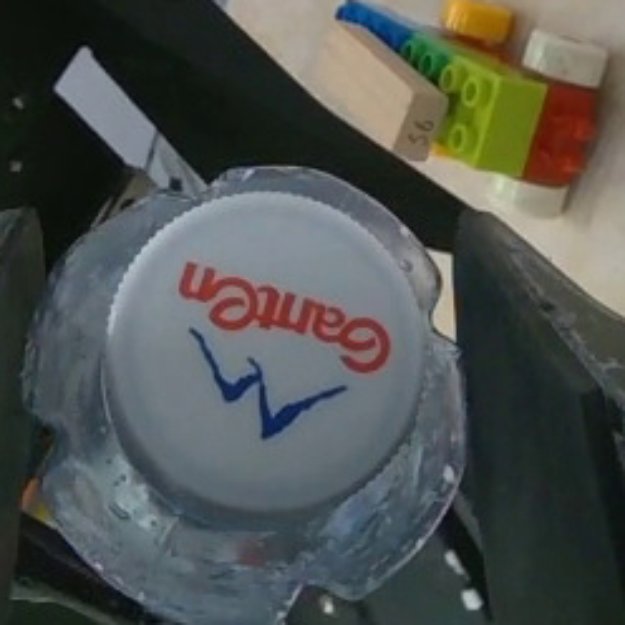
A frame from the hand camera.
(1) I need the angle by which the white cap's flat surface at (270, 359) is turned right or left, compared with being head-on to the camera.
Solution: 0°
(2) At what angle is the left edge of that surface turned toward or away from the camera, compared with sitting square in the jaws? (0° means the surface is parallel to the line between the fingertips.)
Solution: 0°
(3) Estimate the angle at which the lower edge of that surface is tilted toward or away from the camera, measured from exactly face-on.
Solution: 1° toward the camera
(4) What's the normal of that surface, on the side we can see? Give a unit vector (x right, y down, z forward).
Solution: [0.04, -0.06, -1.00]
